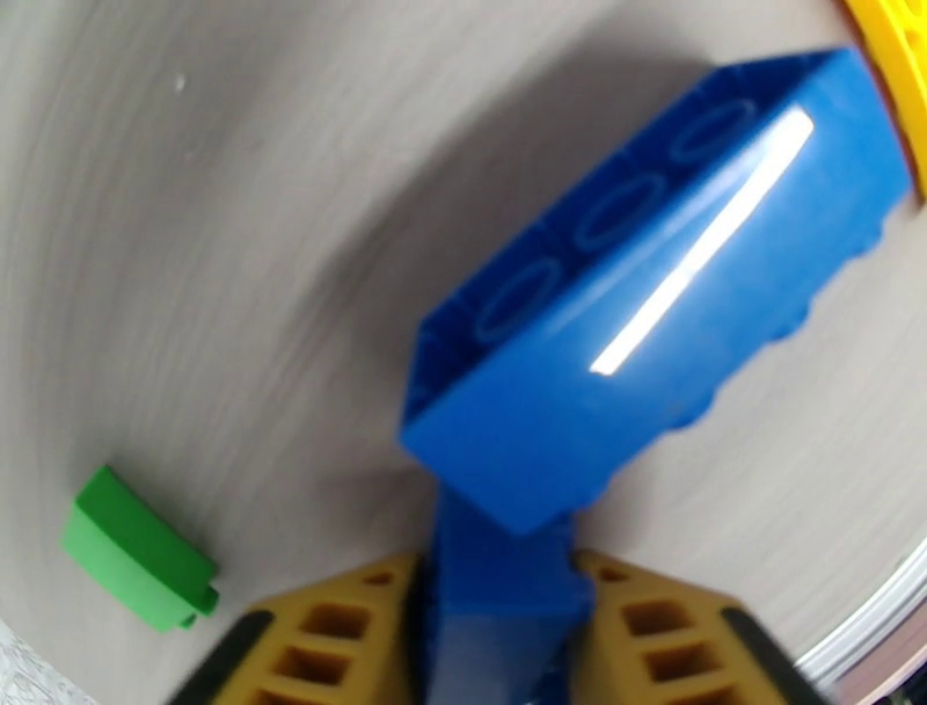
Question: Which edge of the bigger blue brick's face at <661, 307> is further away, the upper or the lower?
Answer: lower

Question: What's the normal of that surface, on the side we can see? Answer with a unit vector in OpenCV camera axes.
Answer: (-0.02, 0.39, -0.92)

